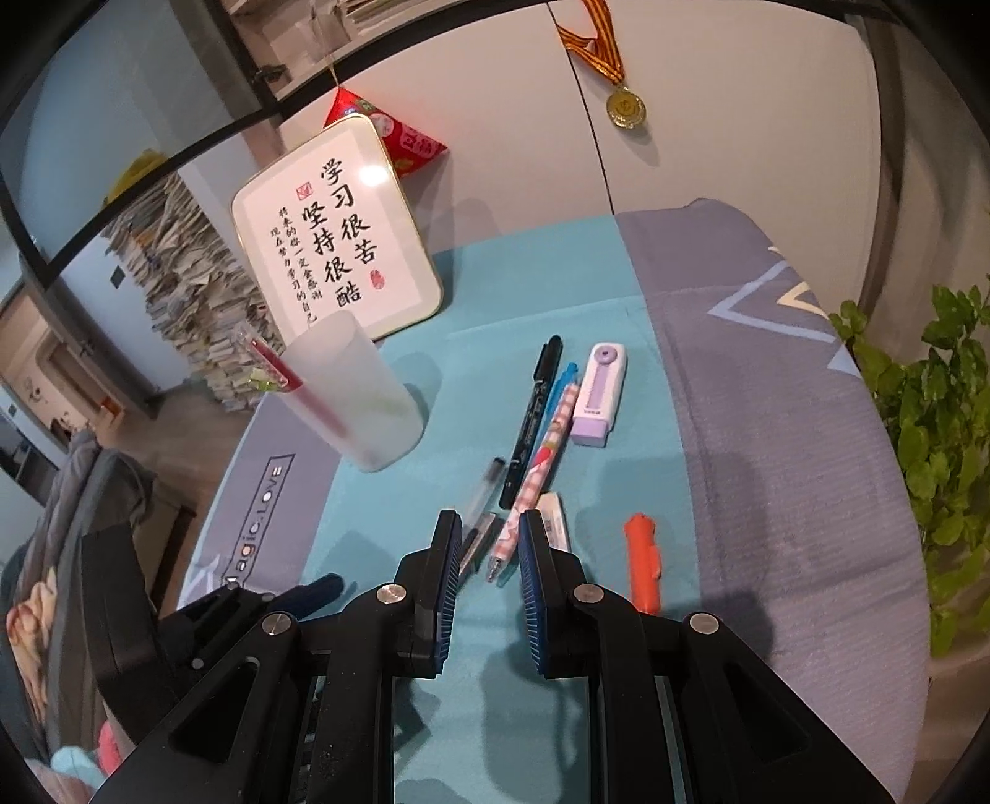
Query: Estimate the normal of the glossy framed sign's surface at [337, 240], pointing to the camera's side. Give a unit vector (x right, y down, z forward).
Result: x=-0.02, y=0.38, z=-0.93
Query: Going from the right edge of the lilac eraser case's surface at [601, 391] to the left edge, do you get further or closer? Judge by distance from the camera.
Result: Further
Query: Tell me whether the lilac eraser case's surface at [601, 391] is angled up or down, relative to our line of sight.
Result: Up
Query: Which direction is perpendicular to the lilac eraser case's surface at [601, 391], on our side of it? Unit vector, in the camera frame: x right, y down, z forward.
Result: x=-0.35, y=-0.62, z=-0.70
